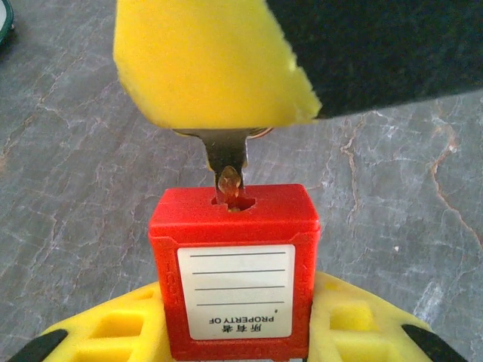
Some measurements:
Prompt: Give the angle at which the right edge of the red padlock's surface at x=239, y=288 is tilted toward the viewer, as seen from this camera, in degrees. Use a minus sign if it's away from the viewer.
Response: 1

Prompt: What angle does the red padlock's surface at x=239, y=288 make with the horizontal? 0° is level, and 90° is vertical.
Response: 43 deg.

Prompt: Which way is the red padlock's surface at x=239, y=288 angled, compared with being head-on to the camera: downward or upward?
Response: Down.

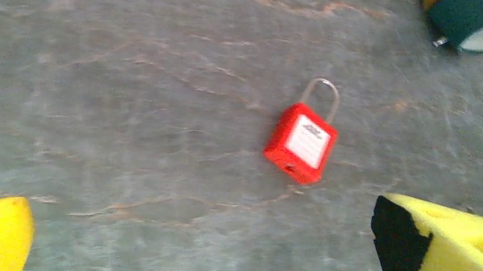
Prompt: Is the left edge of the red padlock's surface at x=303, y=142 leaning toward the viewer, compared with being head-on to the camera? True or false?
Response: True.

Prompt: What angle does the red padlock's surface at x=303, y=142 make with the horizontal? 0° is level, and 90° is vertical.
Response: 1 deg.

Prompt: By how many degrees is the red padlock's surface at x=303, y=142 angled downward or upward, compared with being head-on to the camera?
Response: Up by 16 deg.

